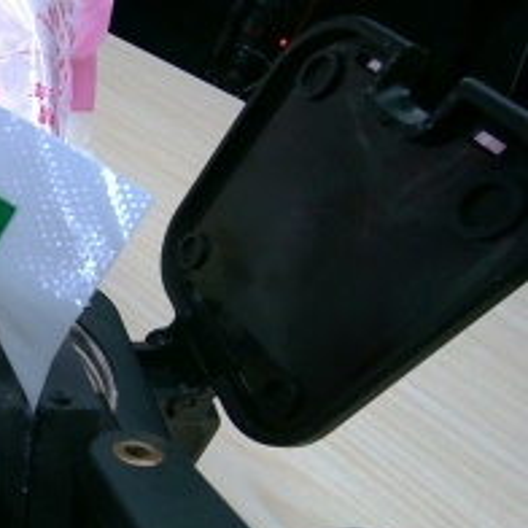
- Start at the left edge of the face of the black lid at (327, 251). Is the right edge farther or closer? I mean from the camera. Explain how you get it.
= Normal (right, down, forward): (-0.75, -0.18, -0.64)
Result: Closer
